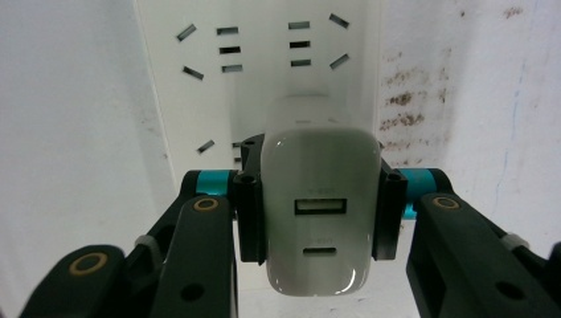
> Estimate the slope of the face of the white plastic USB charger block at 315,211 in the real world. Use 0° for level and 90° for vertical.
4 degrees
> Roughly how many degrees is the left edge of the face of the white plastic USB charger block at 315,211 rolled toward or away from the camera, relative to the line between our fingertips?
0 degrees
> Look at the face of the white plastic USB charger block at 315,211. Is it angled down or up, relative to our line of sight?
down
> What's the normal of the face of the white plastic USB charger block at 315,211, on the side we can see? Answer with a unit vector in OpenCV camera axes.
x=0.01, y=0.31, z=-0.95
